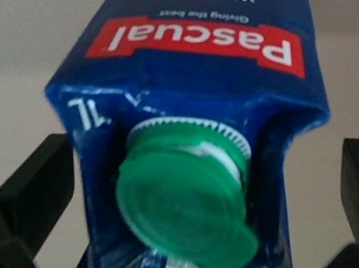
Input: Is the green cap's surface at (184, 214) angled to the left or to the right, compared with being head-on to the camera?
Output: left
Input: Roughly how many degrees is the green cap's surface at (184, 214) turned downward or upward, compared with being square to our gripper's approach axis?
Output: down by 11 deg
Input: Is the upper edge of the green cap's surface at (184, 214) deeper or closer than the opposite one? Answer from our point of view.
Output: closer
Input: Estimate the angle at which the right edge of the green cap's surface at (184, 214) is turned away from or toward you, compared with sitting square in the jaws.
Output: toward by 9 deg
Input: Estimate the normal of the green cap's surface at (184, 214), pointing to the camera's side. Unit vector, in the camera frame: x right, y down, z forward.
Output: [-0.26, 0.55, -0.80]
